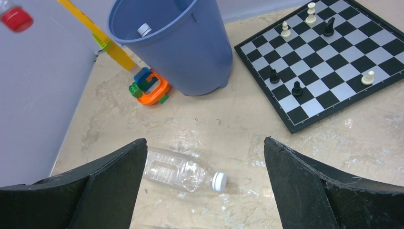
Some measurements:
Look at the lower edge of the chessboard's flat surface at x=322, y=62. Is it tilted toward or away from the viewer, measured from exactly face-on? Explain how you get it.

Normal (right, down, forward): x=-0.40, y=-0.41, z=-0.82
Result: Toward

